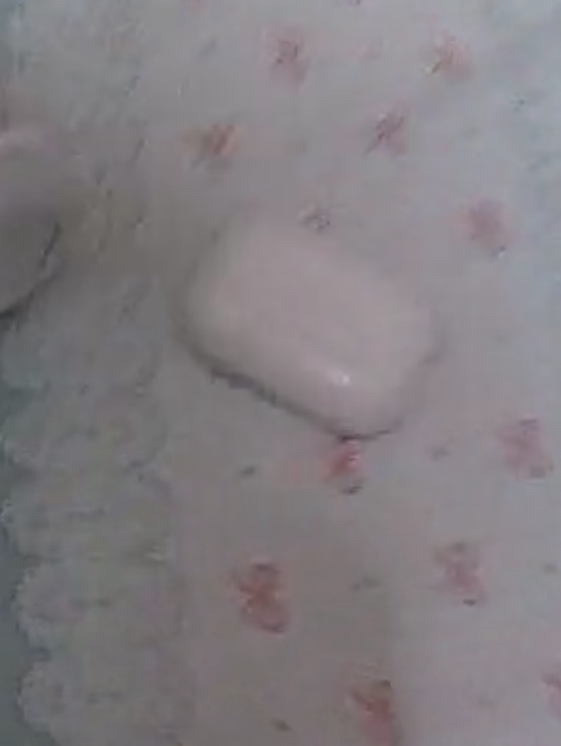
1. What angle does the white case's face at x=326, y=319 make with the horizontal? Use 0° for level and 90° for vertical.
1°
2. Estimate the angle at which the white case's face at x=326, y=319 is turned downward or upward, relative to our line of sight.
29° up
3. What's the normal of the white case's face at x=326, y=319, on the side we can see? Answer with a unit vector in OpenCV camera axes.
(0.18, -0.44, -0.88)
